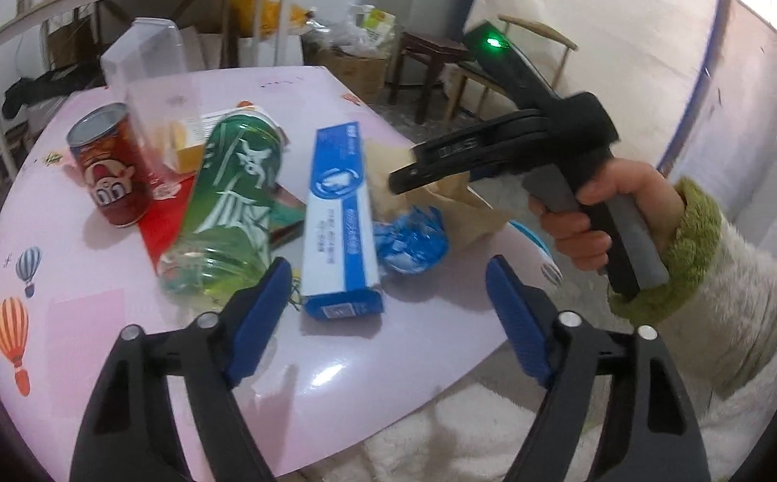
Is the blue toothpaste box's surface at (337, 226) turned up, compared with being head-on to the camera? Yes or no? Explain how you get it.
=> Normal (right, down, forward): [-0.10, -0.64, -0.76]
Result: yes
